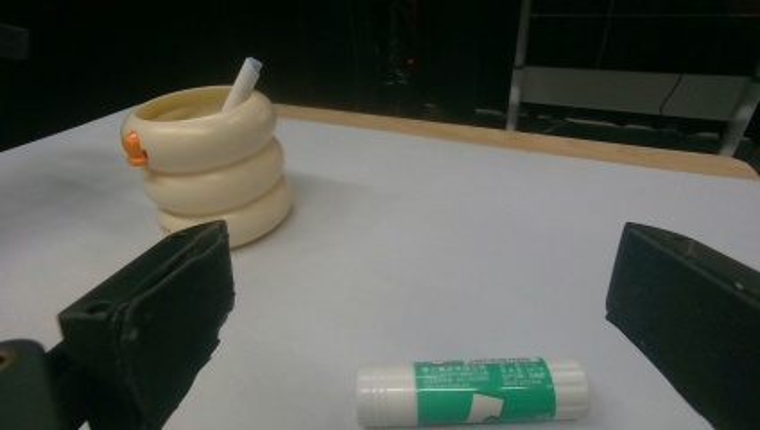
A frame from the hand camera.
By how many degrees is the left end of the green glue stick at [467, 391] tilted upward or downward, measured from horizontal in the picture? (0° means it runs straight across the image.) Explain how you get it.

Ends: left [357, 393]; right [589, 388]
Result: 1° down.

